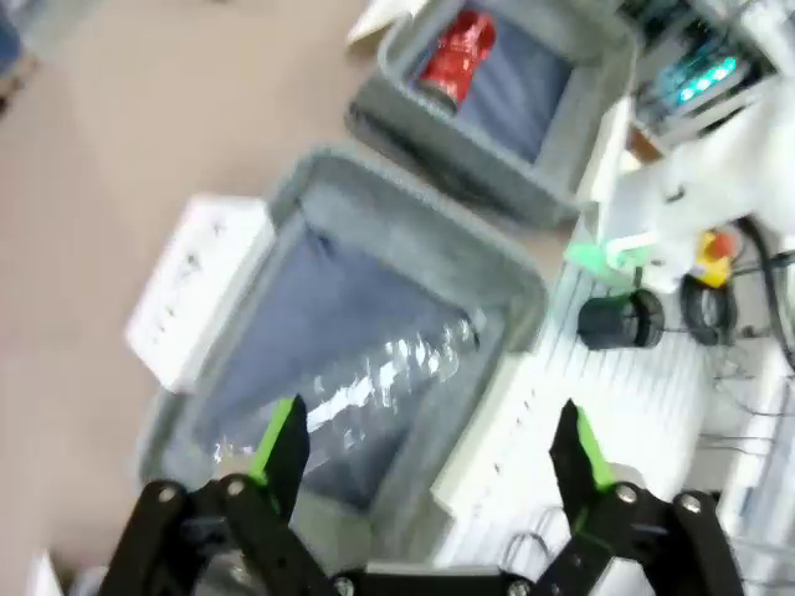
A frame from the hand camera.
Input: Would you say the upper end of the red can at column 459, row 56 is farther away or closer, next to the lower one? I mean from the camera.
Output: farther away
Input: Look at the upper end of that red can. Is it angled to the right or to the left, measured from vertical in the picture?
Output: to the right
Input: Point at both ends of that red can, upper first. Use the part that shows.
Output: column 484, row 14 and column 434, row 99
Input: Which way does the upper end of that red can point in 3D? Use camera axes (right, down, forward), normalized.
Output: x=0.42, y=-0.88, z=0.22
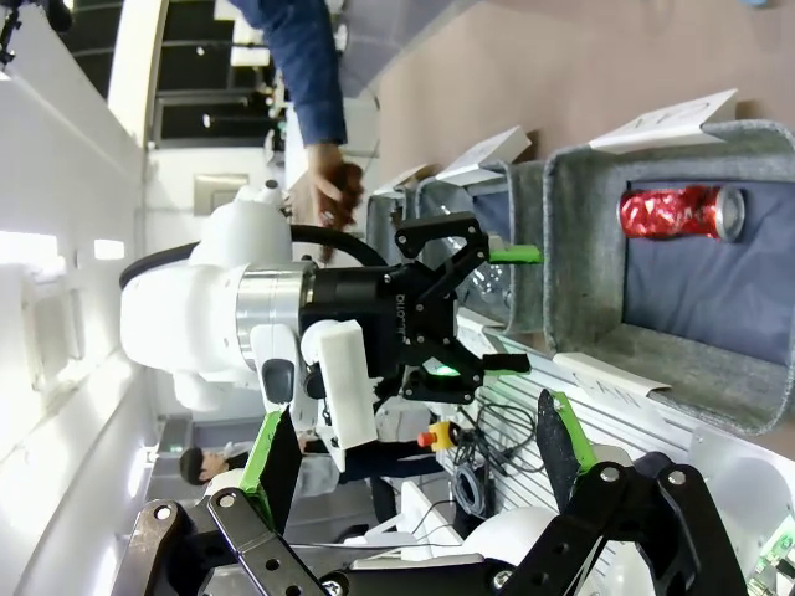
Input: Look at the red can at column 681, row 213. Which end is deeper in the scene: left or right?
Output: the left end
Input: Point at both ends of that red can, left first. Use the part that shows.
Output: column 618, row 217 and column 744, row 211
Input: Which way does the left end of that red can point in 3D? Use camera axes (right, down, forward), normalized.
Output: x=-0.34, y=-0.08, z=0.94
